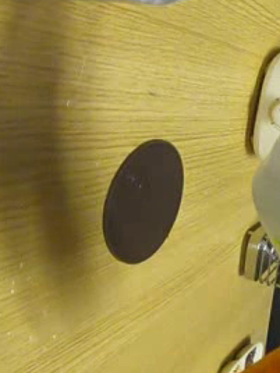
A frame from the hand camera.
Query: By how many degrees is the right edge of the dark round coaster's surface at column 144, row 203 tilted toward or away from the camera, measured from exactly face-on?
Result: Away from the camera by 55 degrees
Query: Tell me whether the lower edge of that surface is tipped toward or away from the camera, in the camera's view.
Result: Away from the camera
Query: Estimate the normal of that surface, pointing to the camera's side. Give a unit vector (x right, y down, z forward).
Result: [0.79, 0.23, -0.57]
